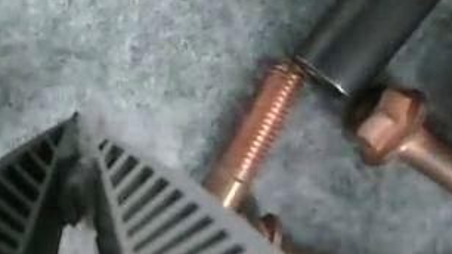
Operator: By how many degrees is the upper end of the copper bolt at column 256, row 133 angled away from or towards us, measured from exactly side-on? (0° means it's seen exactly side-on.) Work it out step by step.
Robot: Ends: upper column 293, row 65; lower column 219, row 202
Axis, lower to upper (right, down, forward): (0.48, -0.87, 0.03)
Result: Away by 3 degrees.
